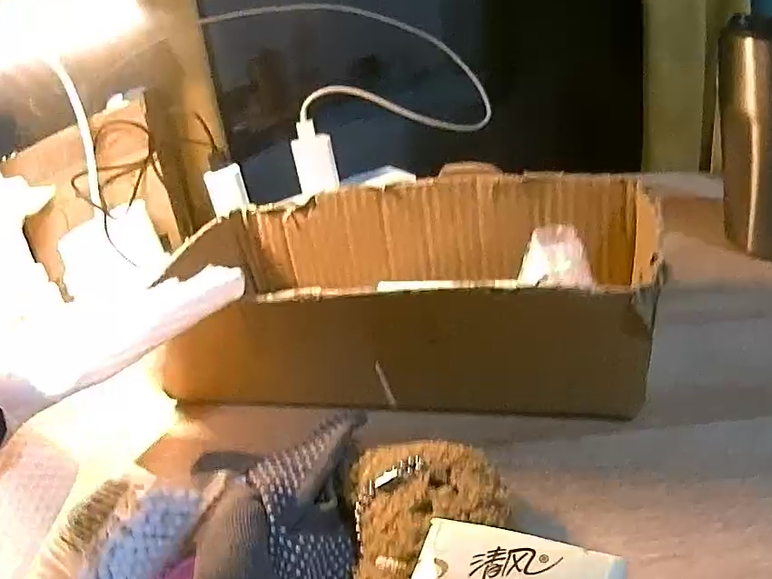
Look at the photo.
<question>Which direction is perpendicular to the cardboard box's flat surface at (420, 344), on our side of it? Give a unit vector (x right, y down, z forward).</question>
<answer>[-0.29, 0.63, -0.72]</answer>
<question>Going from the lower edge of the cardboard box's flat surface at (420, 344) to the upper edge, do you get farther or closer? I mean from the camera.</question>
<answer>closer</answer>
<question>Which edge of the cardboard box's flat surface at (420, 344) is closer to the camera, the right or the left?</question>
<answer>the right edge</answer>
